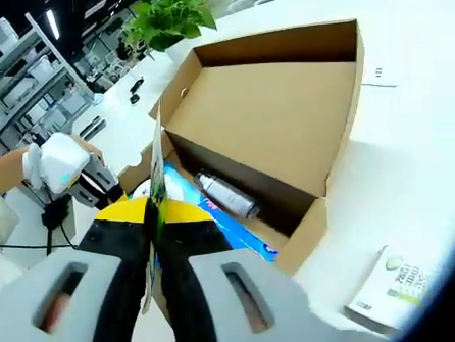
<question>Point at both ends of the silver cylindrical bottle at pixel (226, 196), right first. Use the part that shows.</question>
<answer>(255, 216) and (198, 176)</answer>
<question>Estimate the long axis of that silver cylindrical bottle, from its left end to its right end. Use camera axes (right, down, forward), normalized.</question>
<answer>(0.65, 0.37, -0.67)</answer>
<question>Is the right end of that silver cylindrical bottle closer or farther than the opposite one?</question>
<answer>closer</answer>
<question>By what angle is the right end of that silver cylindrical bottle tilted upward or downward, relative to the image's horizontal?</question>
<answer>down by 35 degrees</answer>
